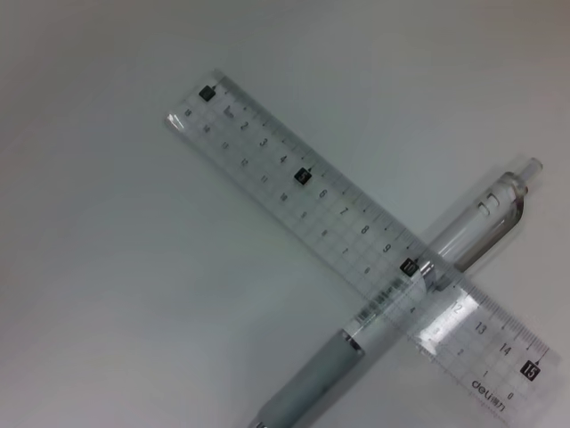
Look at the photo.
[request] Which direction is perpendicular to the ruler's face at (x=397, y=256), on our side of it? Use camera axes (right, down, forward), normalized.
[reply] (-0.07, -0.27, -0.96)
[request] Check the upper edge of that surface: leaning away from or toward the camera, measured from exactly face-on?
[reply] Away
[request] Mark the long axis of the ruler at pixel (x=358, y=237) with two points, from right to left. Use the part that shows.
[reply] (x=548, y=405) and (x=190, y=87)
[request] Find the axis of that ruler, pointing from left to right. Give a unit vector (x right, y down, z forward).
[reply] (0.72, 0.66, -0.23)
